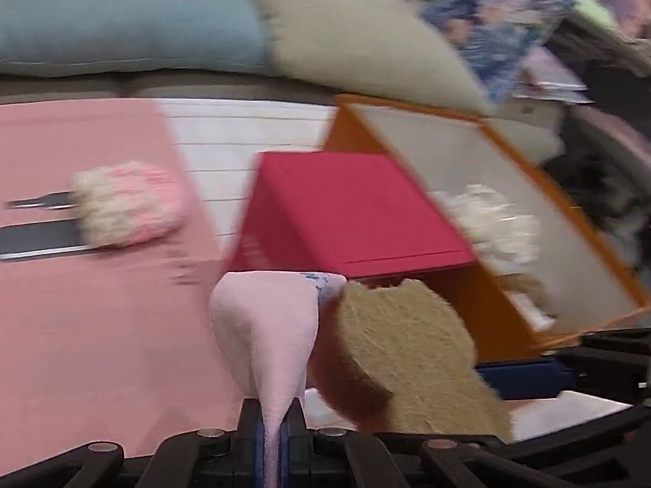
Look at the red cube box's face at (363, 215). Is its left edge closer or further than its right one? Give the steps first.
Normal (right, down, forward): (0.34, -0.71, -0.61)
Result: closer
